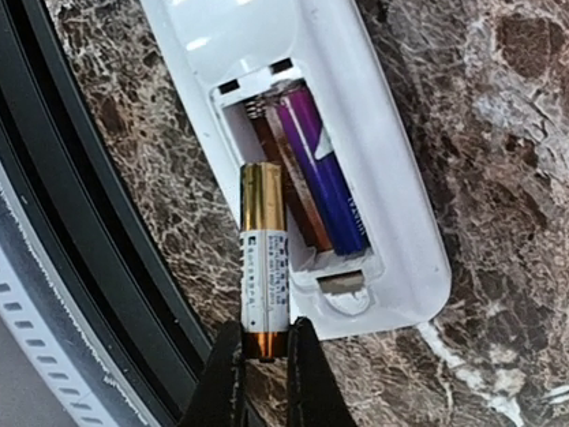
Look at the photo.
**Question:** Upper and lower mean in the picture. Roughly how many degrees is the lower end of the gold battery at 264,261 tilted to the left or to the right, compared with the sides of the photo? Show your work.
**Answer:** Ends: lower 267,359; upper 262,162
Result: Right by 2°

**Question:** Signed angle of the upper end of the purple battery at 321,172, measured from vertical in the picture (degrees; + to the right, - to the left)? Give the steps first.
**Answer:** Ends: upper 287,90; lower 354,253
Result: -22

